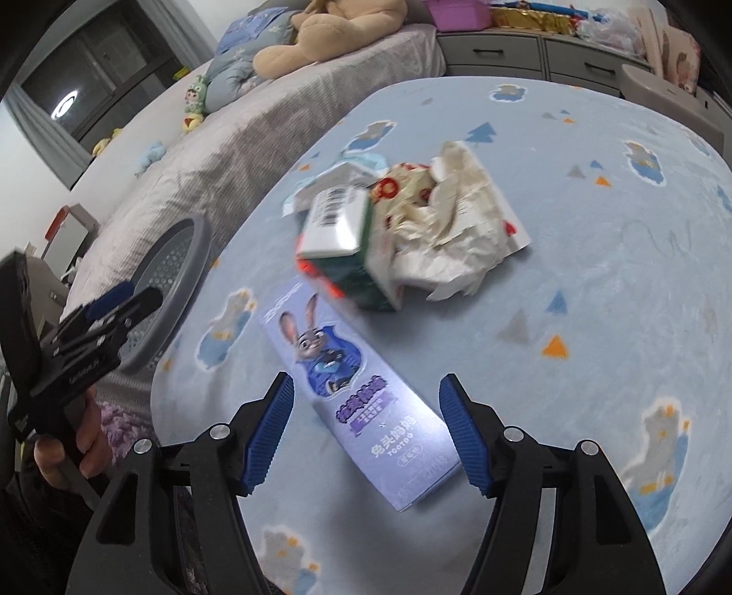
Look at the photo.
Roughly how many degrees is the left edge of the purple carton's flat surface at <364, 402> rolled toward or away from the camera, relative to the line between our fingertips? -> Away by 19 degrees.
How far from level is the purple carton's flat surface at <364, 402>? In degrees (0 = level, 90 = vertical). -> 1 degree.
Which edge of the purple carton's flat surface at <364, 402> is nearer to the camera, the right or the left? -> Right.
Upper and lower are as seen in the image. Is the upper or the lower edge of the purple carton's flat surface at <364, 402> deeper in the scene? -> Upper.
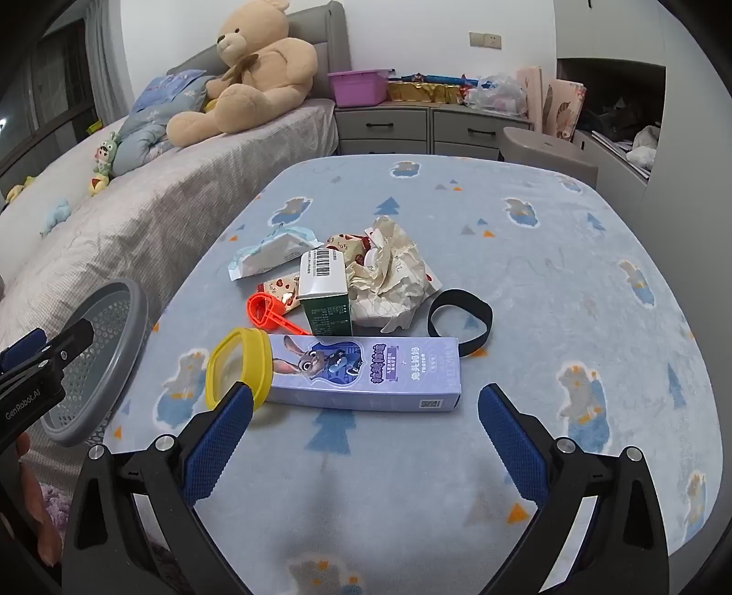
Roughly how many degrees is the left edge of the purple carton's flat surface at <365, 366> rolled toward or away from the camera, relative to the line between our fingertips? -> Away by 6 degrees.
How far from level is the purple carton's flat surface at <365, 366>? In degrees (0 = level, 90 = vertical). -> 0 degrees.
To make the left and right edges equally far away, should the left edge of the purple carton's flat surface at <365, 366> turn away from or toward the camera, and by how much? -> Turn it toward the camera by 6 degrees.
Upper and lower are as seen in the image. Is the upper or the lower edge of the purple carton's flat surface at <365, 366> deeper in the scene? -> Upper.
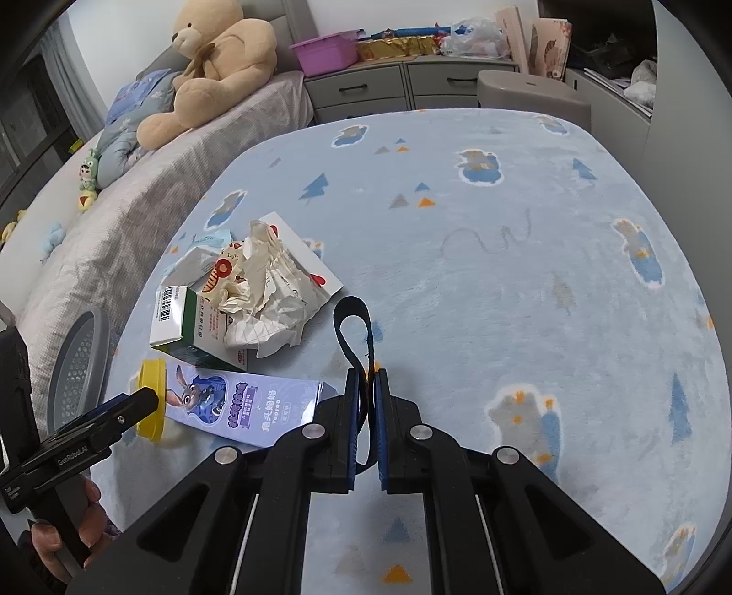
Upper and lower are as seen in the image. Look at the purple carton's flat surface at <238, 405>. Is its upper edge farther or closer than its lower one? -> Farther.
